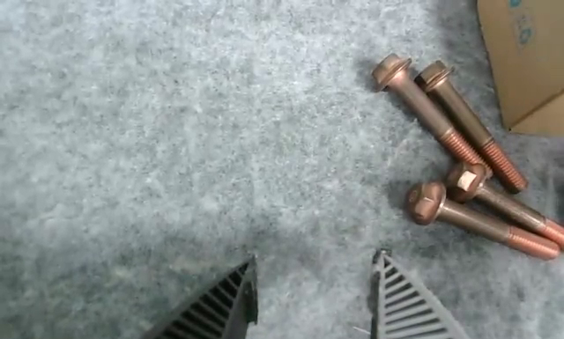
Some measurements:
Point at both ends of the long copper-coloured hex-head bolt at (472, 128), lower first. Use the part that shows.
(521, 190) and (425, 68)
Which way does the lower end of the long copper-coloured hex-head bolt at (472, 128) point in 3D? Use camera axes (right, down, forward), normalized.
x=0.59, y=0.79, z=-0.17
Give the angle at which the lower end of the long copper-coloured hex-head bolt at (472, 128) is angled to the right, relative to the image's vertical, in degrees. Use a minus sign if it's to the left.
38
